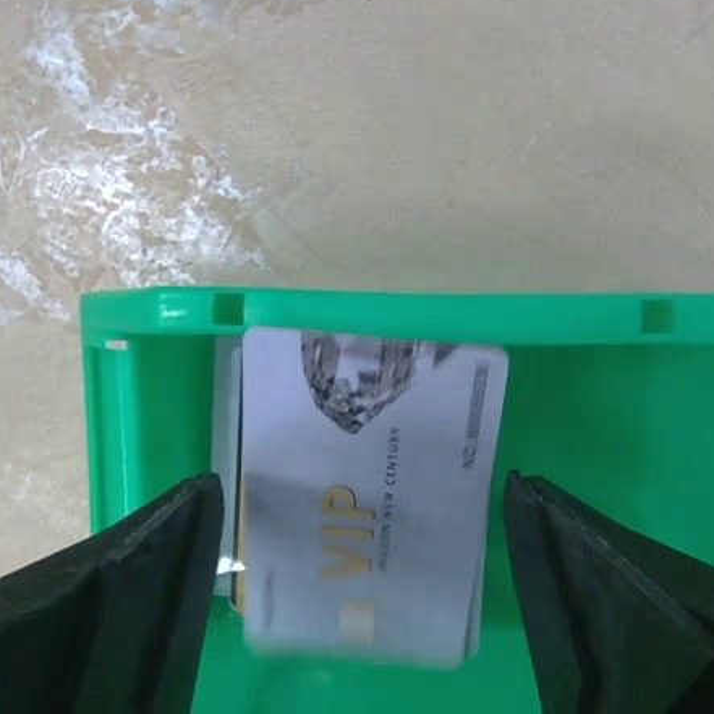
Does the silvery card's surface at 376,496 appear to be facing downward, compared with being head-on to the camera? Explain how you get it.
Normal (right, down, forward): (-0.08, 0.28, -0.96)
Result: Yes.
